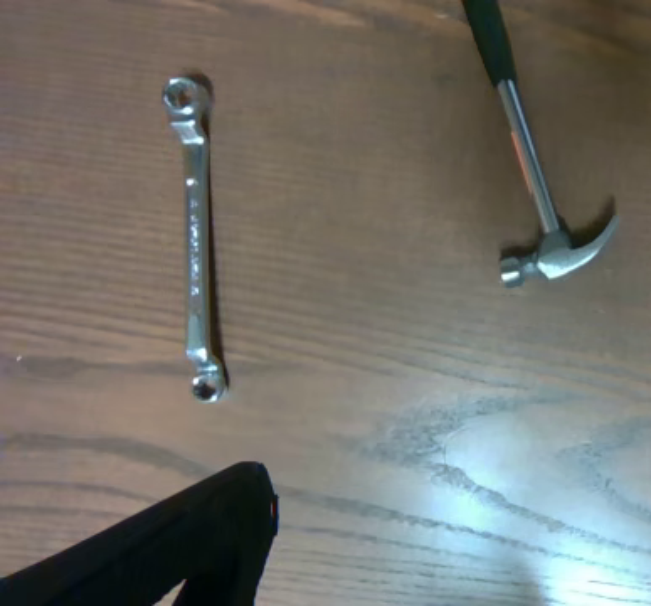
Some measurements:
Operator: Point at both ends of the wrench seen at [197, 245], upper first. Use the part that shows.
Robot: [190, 78] and [204, 402]
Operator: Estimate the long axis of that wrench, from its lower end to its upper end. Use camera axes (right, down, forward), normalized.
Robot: (-0.04, -1.00, 0.02)
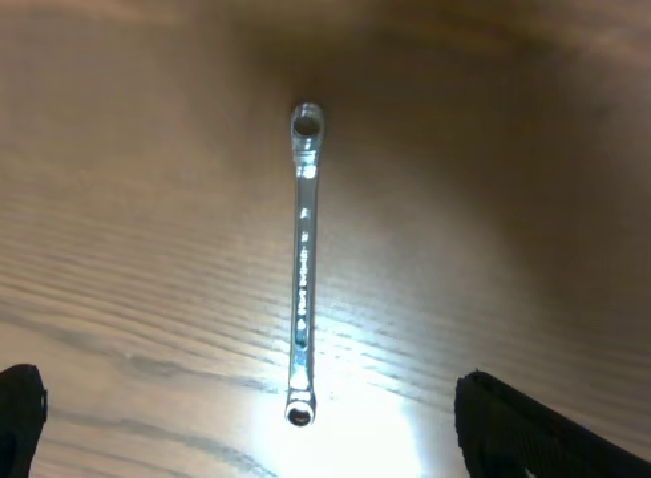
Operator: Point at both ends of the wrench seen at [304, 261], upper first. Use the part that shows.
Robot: [309, 102] and [299, 425]
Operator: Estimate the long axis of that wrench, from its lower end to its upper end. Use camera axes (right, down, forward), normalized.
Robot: (0.03, -1.00, -0.09)
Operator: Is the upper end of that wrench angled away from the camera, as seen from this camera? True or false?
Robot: False
